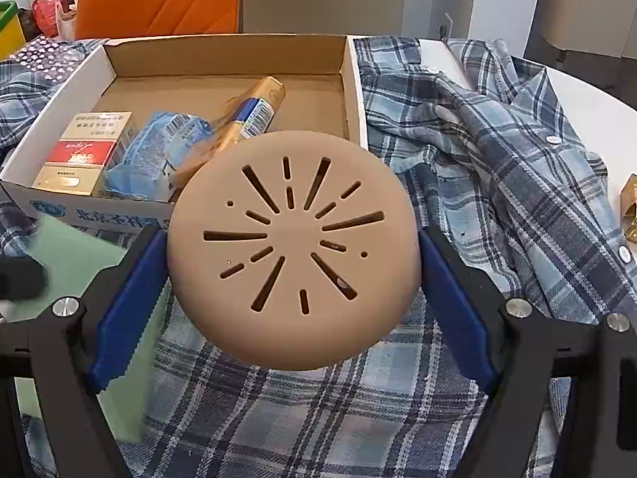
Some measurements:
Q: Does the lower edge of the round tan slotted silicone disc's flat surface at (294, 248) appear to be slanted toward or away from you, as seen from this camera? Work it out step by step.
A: Normal (right, down, forward): x=0.04, y=-0.39, z=-0.92
Result: Toward.
